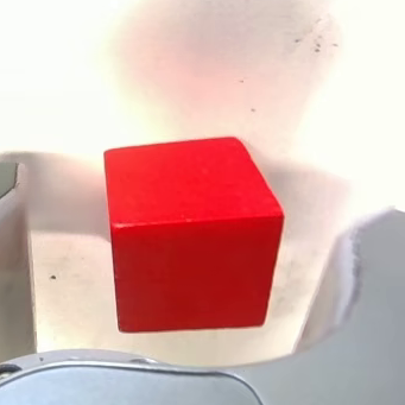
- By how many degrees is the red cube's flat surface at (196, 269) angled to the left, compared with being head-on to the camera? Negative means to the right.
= -14
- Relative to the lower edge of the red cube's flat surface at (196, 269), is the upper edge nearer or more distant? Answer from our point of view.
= Nearer
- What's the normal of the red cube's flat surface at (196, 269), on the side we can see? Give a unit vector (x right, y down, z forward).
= [0.21, 0.51, -0.83]
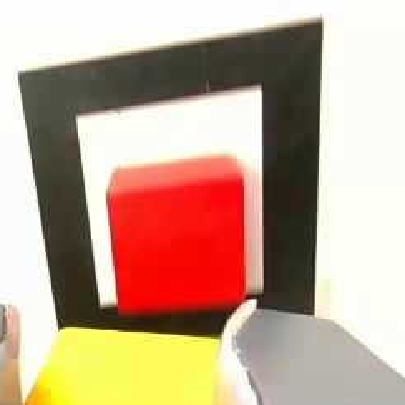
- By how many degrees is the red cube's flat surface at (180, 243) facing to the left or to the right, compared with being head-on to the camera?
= Right by 3 degrees
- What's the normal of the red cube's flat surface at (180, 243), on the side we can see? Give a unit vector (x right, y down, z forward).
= [0.08, 0.16, -0.98]
